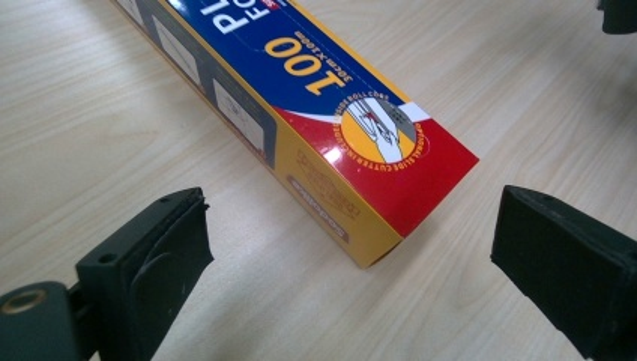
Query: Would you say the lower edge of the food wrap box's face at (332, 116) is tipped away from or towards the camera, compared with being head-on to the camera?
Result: towards the camera
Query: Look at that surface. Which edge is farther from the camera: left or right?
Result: the right edge
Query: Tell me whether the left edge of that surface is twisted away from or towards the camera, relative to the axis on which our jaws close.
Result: towards the camera
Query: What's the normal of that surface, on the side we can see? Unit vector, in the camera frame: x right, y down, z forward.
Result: x=0.17, y=-0.43, z=-0.89
